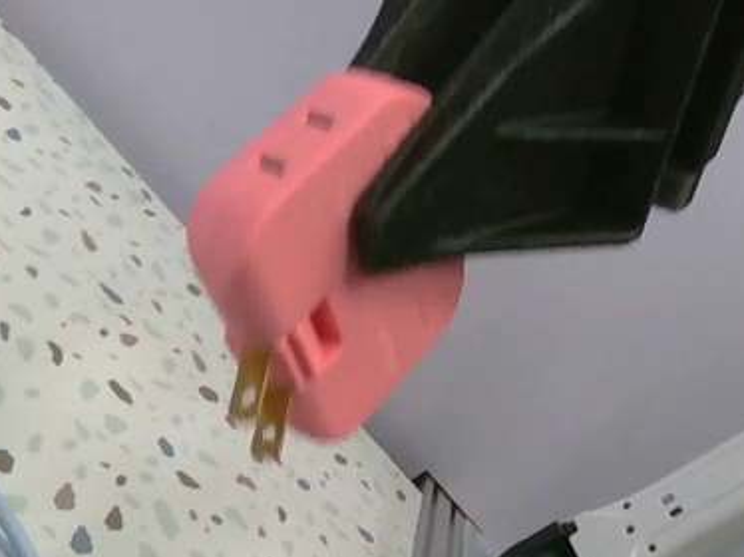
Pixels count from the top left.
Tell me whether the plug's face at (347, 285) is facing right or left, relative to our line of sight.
Right.
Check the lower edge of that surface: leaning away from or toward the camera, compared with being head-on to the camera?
Away.
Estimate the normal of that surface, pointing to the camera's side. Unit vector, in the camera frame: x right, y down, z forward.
x=0.73, y=0.31, z=-0.61
